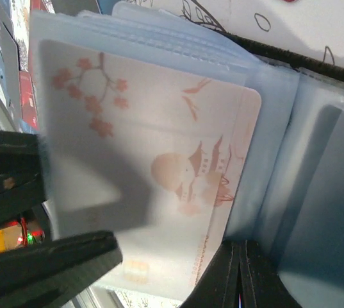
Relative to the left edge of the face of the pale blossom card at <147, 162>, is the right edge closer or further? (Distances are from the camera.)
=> Closer.
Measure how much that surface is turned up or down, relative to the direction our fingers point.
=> 2° down.
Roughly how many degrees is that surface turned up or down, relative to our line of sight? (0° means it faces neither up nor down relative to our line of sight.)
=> 30° down.
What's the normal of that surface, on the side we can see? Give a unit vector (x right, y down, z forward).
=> [-0.24, 0.45, -0.86]
